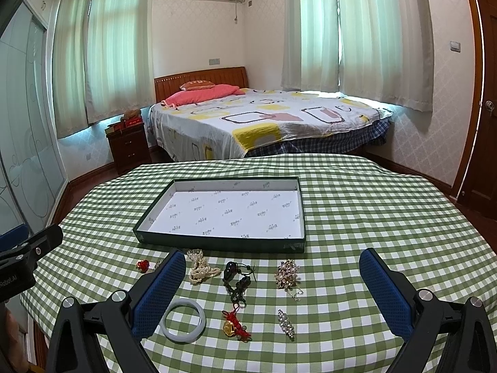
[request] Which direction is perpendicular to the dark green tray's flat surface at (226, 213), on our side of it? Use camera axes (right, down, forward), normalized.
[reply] x=-0.10, y=-0.86, z=-0.50
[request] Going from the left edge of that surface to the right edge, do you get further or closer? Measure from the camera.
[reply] Closer.
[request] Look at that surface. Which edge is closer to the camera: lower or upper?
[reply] The lower edge.
